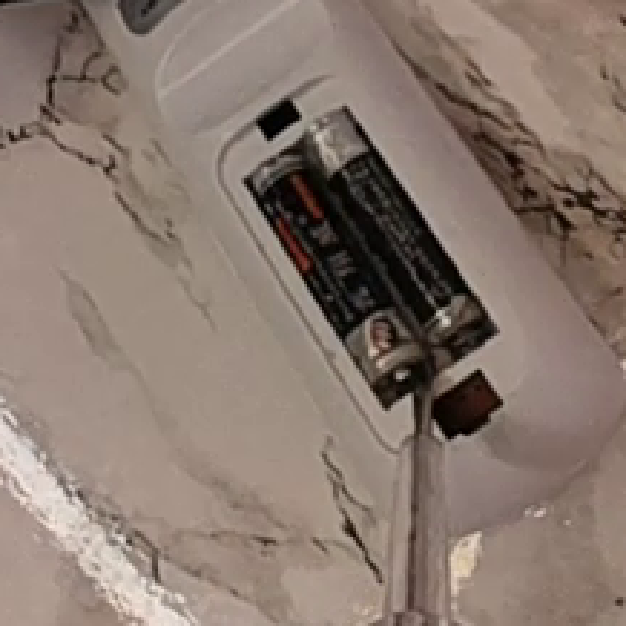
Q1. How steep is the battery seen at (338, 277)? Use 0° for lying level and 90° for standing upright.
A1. 2°

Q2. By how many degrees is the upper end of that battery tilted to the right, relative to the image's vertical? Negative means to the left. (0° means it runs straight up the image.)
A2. -33

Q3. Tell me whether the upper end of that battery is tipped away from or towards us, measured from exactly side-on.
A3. away from us

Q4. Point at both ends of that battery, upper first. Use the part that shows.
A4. (265, 163) and (412, 391)

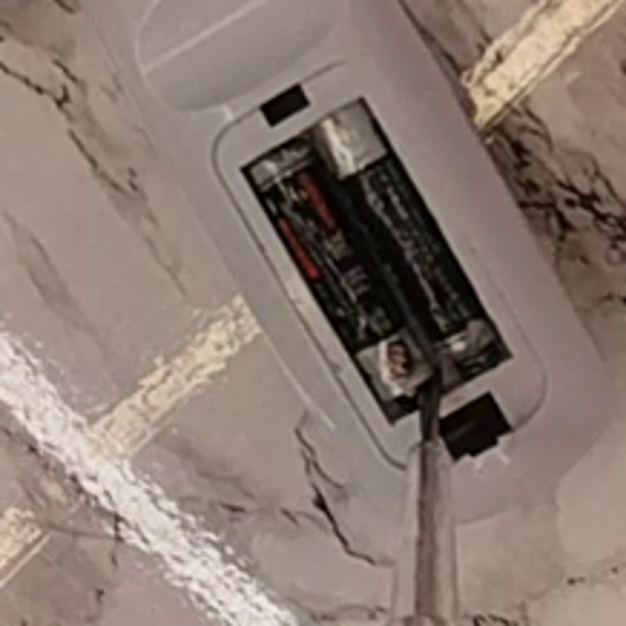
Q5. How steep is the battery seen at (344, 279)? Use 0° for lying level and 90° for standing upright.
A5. 0°

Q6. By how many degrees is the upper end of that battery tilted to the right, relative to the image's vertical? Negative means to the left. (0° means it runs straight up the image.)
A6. -31

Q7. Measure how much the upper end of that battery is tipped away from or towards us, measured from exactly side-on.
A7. towards us by 5°

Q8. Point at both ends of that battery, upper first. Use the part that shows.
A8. (269, 152) and (419, 405)

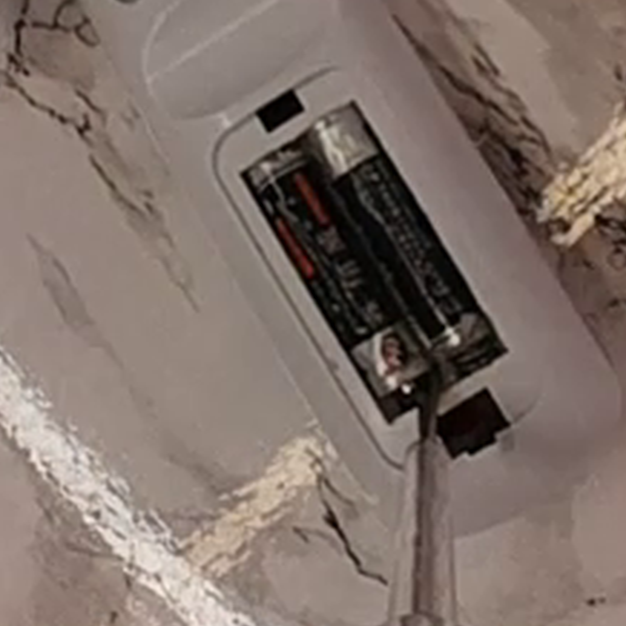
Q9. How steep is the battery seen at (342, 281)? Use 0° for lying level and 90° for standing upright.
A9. 0°

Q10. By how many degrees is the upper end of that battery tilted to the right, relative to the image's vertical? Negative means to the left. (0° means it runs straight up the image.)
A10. -31

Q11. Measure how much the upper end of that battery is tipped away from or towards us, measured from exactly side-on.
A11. away from us by 4°

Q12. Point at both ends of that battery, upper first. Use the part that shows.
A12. (269, 156) and (416, 405)

